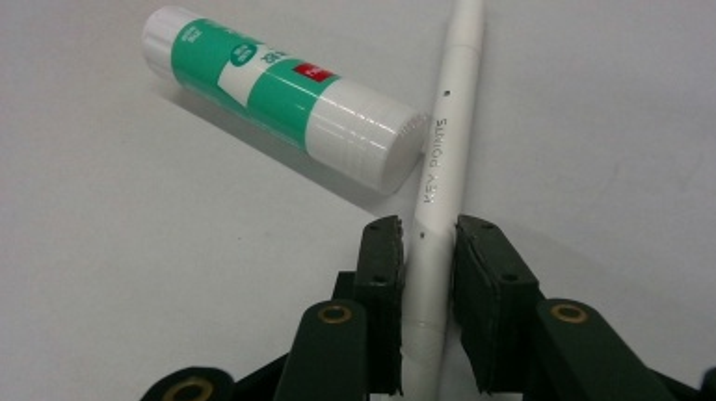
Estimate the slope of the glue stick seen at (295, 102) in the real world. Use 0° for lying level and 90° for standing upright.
1 degree
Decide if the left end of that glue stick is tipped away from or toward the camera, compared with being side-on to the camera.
away from the camera
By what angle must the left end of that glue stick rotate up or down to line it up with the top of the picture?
turn it down by 27 degrees
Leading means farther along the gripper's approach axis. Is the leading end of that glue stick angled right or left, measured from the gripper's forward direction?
left
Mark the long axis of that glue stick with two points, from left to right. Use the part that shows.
(146, 25) and (414, 163)
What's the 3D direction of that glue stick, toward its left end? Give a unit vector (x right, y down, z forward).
[-0.81, -0.46, 0.36]
